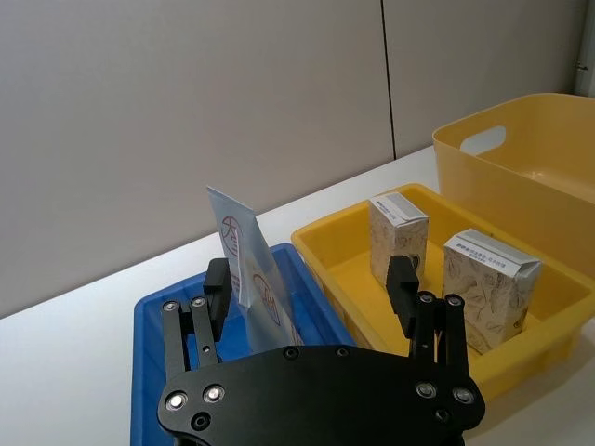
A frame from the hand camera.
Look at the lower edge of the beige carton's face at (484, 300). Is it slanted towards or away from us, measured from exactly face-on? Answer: away from us
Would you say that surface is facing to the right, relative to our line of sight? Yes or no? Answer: no
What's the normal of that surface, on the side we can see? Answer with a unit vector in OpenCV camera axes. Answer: x=-0.85, y=0.41, z=-0.33
